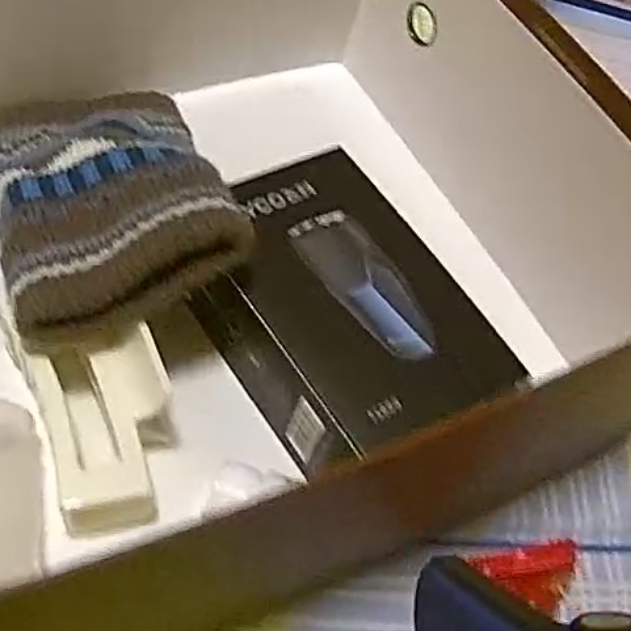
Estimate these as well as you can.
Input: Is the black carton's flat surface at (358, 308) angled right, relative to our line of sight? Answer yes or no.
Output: yes
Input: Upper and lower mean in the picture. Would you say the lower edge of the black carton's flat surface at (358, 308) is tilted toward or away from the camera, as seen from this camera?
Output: toward
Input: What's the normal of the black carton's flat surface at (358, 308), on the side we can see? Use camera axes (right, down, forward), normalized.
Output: (0.22, -0.58, -0.79)
